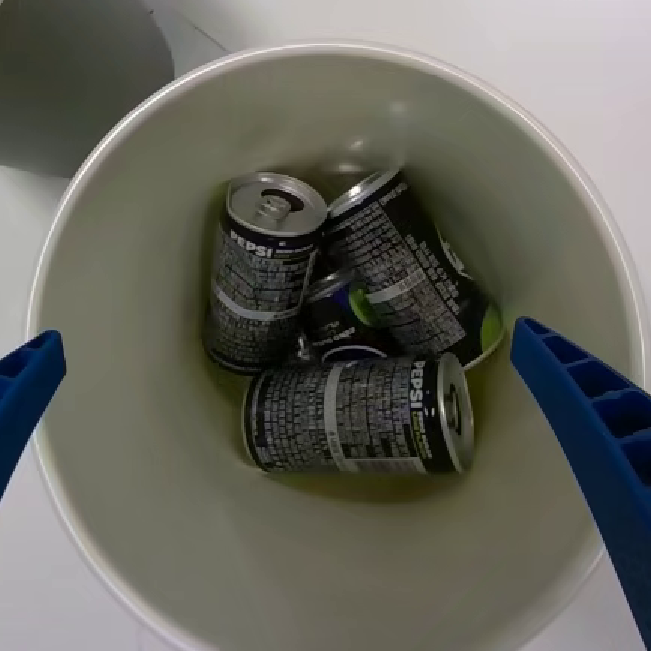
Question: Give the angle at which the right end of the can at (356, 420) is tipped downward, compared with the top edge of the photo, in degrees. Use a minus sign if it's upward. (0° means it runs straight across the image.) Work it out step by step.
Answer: Ends: right (473, 420); left (243, 419)
Result: 0

